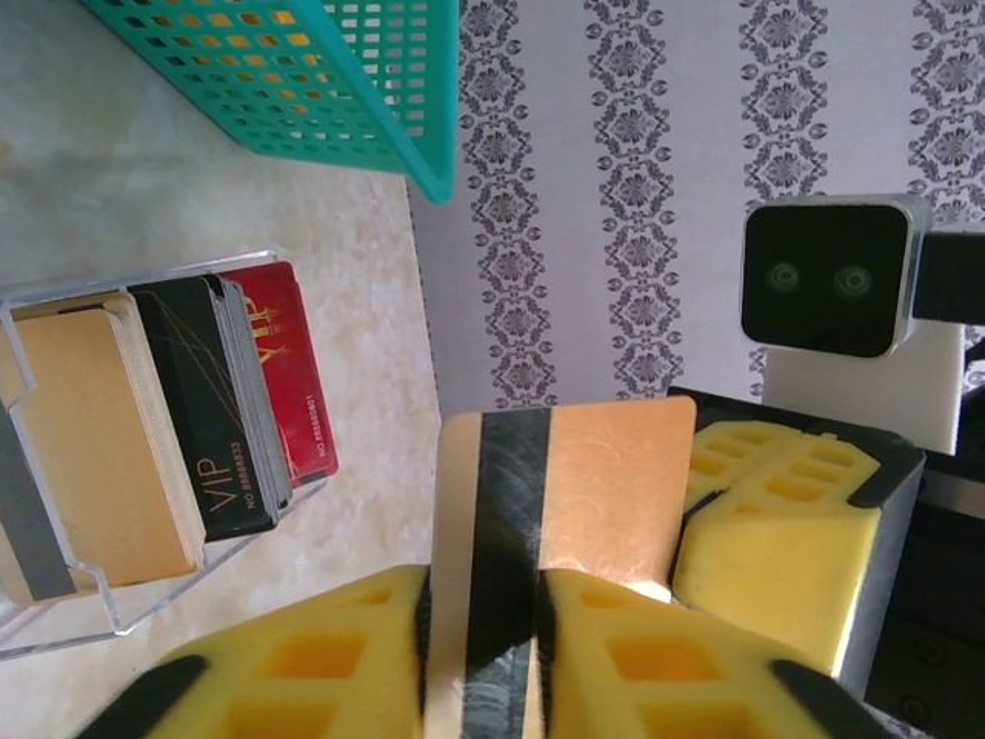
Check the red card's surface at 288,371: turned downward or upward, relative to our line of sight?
downward
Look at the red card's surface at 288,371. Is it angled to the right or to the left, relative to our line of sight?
to the right
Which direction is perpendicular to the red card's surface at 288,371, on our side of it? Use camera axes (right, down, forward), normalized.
(0.63, 0.14, -0.76)
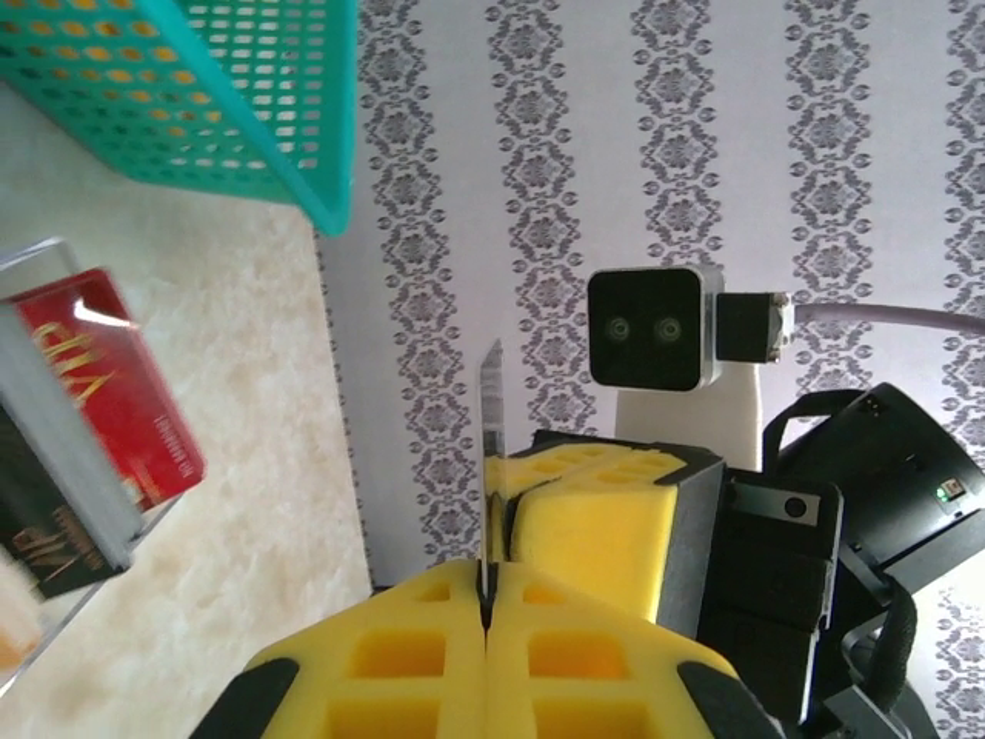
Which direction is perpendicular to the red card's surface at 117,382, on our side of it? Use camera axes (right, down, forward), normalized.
(0.78, 0.22, -0.58)
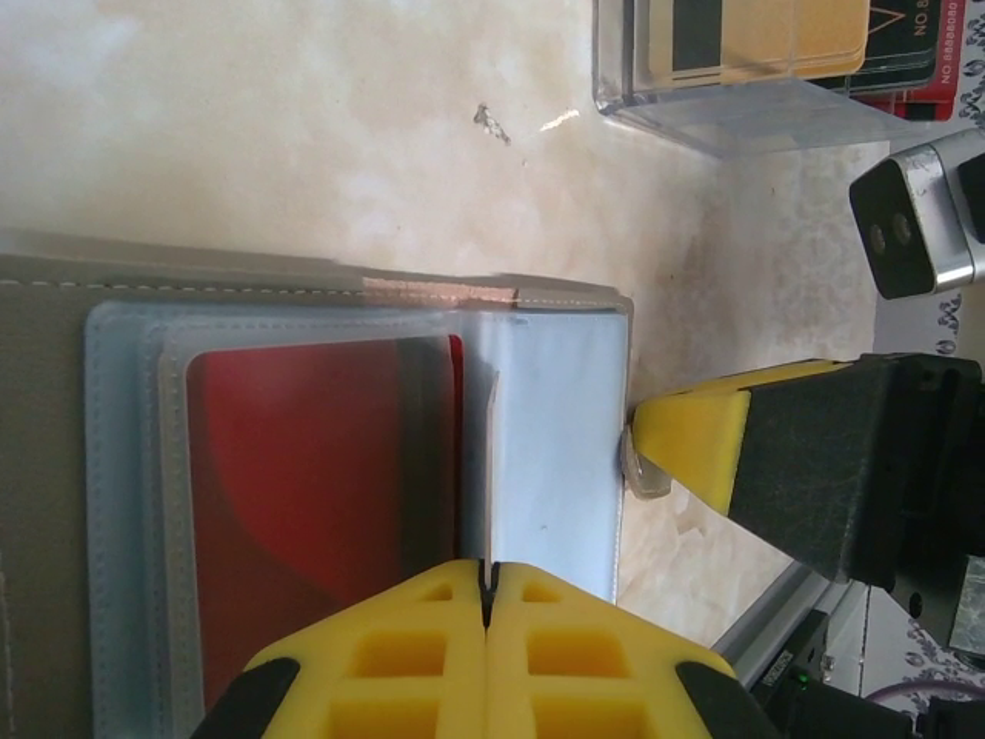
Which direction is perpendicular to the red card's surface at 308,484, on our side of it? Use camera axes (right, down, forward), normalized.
(0.75, 0.07, -0.65)
